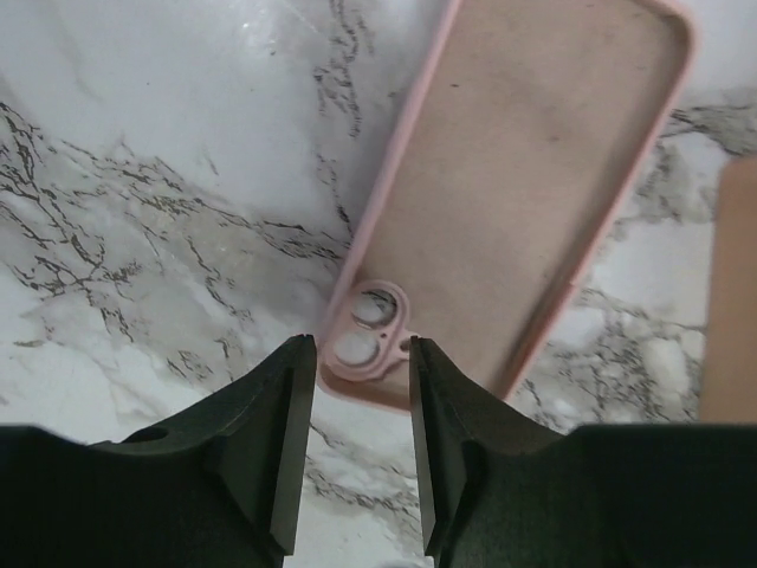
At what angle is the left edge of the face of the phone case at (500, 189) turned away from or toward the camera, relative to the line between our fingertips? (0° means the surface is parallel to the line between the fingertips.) 6 deg toward.
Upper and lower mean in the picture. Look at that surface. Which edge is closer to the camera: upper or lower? Upper.
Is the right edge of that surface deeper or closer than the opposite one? Deeper.
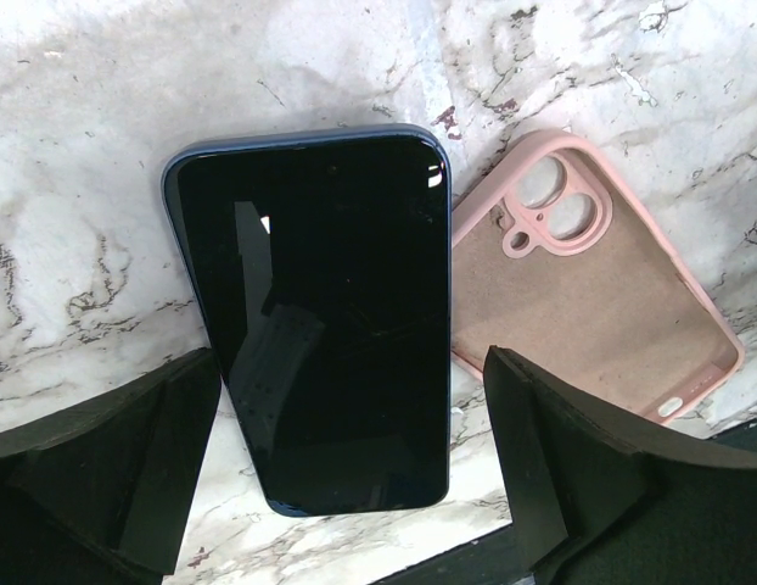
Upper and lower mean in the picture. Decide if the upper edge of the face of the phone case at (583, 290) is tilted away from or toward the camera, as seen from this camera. Toward.
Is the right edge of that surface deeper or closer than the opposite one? Deeper.
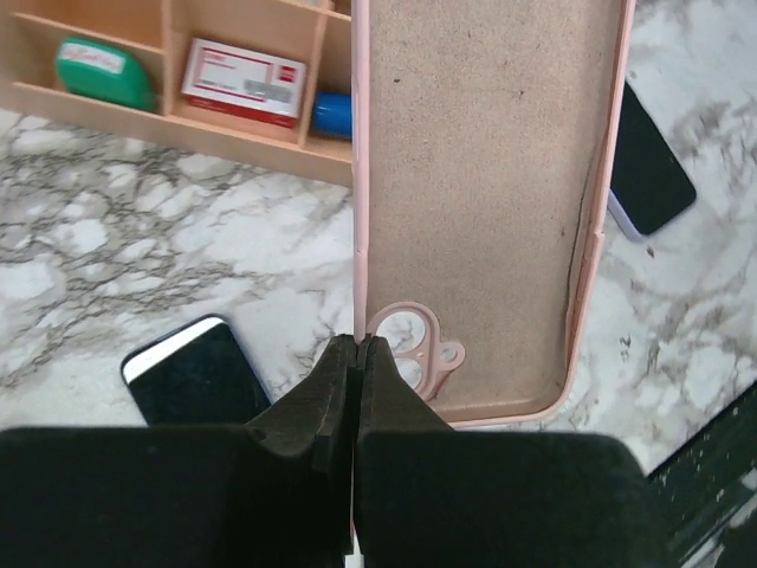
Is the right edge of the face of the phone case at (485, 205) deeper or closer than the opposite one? Deeper.
